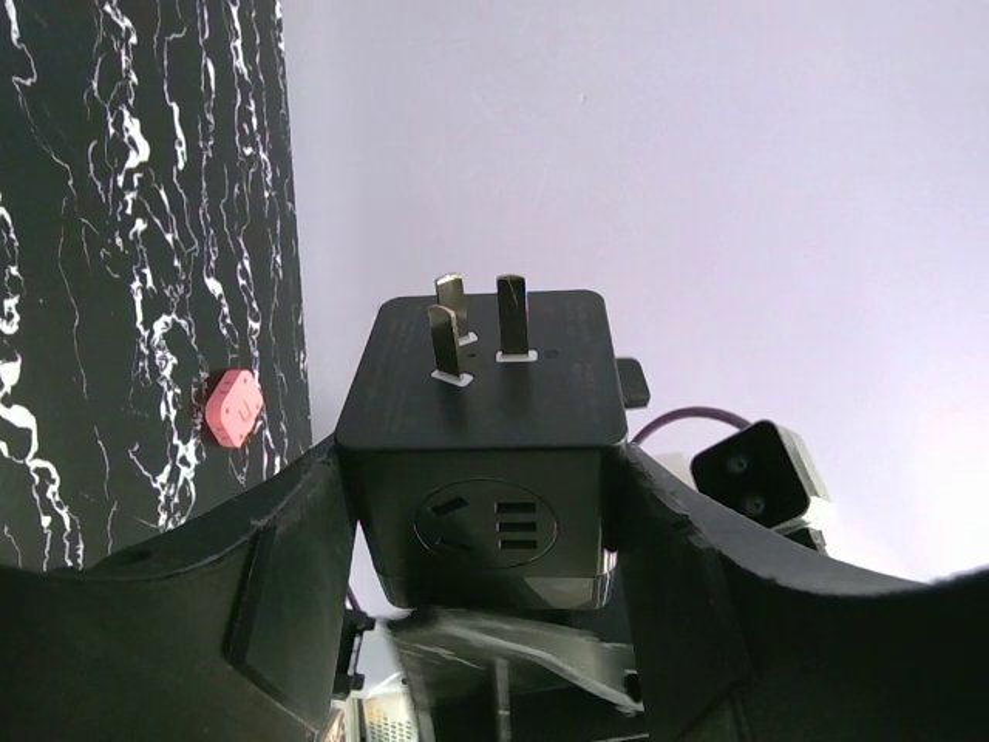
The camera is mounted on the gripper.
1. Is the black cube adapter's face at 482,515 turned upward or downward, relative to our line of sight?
Down
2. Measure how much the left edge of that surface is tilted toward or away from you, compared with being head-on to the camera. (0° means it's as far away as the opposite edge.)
Away by 7 degrees
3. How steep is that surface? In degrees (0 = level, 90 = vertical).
87 degrees
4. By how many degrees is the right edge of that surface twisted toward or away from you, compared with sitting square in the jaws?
Toward by 3 degrees
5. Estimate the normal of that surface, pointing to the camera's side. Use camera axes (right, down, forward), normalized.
[-0.06, 0.57, -0.82]
